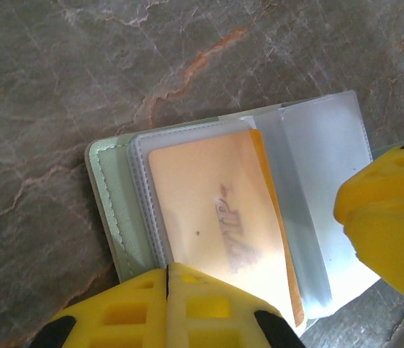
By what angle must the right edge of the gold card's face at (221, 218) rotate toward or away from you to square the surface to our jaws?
Turn it toward me by 29 deg.
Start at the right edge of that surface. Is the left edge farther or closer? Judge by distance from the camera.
Closer.
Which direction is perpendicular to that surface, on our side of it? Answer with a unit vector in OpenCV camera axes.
[0.56, -0.11, -0.82]
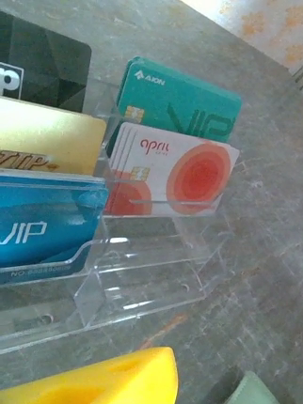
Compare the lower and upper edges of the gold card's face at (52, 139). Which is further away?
Lower.
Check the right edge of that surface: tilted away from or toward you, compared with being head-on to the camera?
Away.
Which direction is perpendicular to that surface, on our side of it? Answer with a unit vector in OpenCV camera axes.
[0.53, 0.48, -0.70]
